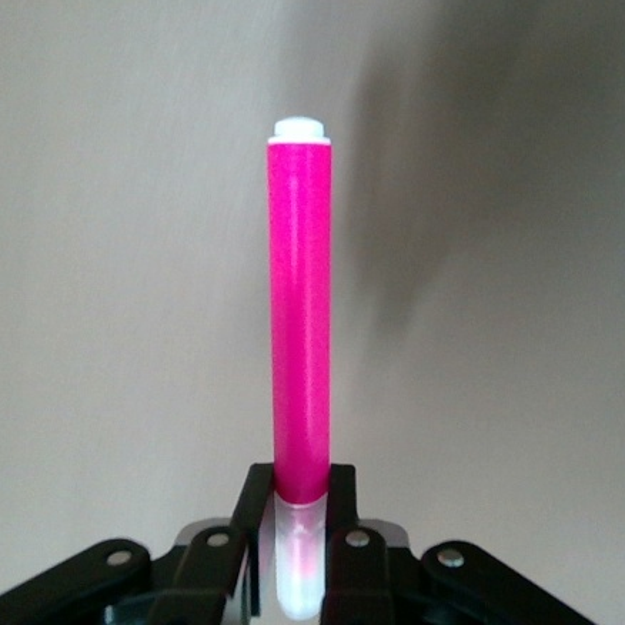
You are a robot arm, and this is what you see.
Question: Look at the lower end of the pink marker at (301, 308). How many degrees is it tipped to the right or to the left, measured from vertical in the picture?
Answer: 0°

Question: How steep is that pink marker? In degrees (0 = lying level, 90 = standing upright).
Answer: 6°

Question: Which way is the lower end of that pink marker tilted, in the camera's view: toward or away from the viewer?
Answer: away

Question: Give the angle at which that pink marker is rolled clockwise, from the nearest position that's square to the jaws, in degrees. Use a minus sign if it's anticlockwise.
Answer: 2

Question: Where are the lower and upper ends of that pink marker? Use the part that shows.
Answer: (302, 504) and (300, 117)

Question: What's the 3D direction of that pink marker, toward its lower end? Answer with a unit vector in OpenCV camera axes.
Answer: [0.00, 0.94, 0.34]

